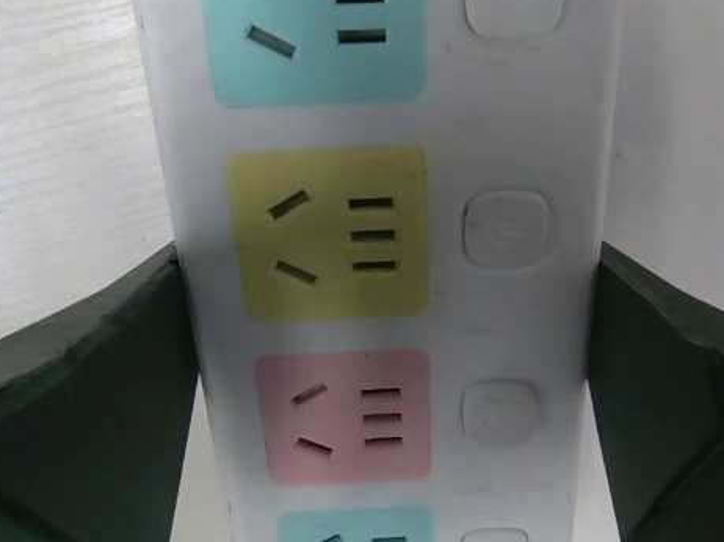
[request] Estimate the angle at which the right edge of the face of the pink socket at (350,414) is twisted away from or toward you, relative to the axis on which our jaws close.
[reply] 2° away
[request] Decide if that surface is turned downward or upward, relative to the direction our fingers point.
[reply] up
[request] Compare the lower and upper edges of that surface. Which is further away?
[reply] lower
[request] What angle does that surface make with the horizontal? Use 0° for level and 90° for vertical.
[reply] 2°
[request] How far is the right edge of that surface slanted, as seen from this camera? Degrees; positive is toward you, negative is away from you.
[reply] 3
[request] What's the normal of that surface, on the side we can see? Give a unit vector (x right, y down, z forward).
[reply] (-0.03, 0.48, -0.88)
